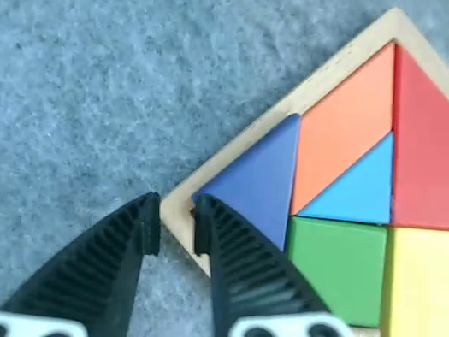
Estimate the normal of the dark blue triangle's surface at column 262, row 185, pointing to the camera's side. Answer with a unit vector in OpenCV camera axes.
x=0.04, y=0.02, z=-1.00
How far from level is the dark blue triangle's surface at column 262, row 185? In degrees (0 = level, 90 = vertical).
7°
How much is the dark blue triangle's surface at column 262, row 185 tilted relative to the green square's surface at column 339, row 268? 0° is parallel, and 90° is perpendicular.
6°
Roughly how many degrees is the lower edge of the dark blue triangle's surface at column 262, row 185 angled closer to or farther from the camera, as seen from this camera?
4° farther
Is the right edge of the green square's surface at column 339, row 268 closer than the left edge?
No
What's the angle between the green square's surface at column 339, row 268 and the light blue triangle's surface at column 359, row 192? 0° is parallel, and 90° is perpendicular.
3°
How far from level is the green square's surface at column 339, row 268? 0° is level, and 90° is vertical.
2°
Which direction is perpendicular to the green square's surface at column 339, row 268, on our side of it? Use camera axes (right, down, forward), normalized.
x=0.14, y=0.05, z=-0.99
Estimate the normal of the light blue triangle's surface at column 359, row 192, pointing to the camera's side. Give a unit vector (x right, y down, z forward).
x=0.13, y=-0.01, z=-0.99
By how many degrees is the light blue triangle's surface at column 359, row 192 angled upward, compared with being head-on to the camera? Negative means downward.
-2
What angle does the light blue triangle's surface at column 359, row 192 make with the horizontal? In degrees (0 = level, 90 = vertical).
3°
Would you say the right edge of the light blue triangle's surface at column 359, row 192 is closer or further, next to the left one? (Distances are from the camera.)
Further
